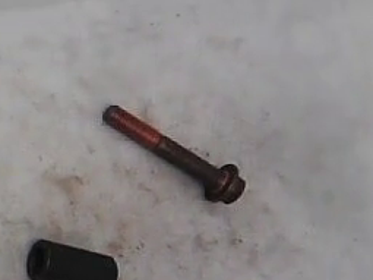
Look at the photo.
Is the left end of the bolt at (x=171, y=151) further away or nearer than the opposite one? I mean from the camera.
nearer
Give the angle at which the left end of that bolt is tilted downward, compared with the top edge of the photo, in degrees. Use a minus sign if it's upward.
-32
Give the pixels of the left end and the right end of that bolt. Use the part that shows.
(x=105, y=110) and (x=240, y=195)
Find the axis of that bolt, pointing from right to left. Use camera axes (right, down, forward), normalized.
[-0.75, -0.52, -0.41]
